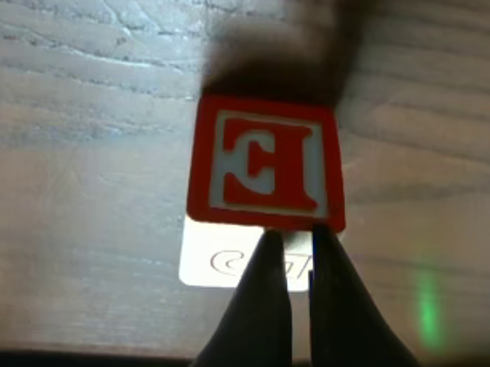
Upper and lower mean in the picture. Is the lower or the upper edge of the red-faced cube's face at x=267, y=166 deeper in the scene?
the upper edge
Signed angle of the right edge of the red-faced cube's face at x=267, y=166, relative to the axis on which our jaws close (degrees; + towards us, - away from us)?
-12
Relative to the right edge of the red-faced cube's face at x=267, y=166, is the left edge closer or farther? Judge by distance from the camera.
closer
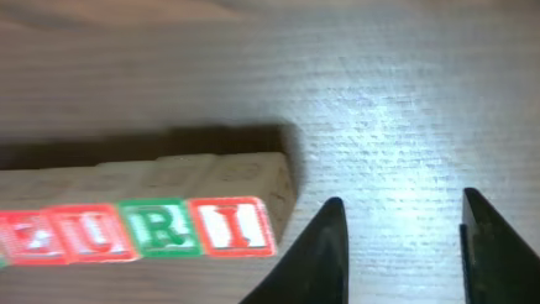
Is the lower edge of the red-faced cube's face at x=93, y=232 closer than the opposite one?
no
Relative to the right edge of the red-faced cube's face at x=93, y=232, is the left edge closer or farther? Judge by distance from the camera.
farther
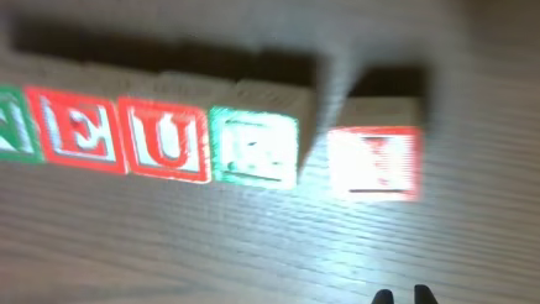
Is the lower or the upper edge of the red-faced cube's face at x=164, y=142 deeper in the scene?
the lower edge
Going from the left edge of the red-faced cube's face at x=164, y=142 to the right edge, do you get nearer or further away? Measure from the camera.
nearer
